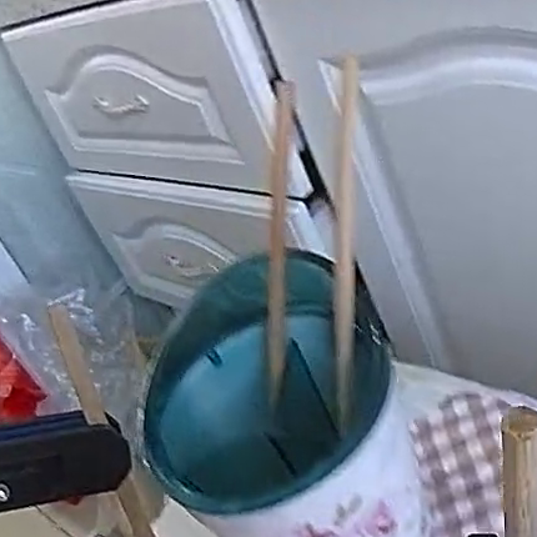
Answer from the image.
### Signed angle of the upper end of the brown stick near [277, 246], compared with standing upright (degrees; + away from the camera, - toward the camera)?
18

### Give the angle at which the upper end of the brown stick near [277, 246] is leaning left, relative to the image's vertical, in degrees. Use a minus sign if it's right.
-1

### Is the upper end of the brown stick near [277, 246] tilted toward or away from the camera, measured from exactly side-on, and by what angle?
toward the camera by 12 degrees

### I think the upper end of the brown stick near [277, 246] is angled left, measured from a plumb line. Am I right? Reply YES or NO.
NO

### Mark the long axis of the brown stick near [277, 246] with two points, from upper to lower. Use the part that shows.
[284, 80] and [277, 413]

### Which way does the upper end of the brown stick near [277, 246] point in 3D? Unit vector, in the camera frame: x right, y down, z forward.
(0.01, -0.97, -0.23)

